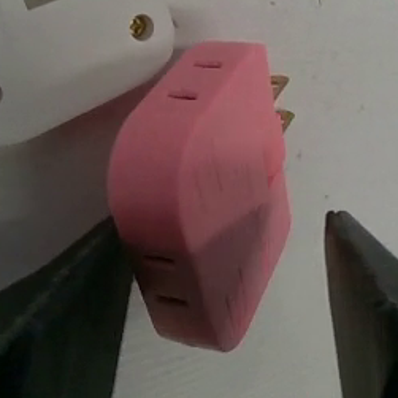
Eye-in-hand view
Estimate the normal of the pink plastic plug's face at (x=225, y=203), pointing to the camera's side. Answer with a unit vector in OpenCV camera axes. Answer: [0.88, 0.11, -0.45]
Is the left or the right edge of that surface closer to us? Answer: Left.
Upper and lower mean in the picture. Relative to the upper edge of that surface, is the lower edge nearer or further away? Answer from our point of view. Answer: Further away.
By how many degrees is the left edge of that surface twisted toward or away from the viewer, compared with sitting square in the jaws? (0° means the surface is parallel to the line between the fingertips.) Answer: 67° toward.
